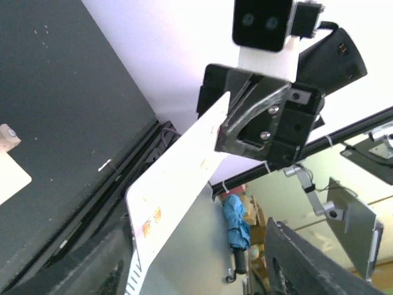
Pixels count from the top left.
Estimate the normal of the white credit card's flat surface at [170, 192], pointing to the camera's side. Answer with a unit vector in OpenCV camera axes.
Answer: x=0.90, y=0.28, z=-0.33
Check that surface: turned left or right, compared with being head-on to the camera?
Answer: right
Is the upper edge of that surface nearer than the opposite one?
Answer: yes
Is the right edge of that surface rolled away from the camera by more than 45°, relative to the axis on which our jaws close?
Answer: yes
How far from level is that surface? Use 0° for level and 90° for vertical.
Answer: 41°
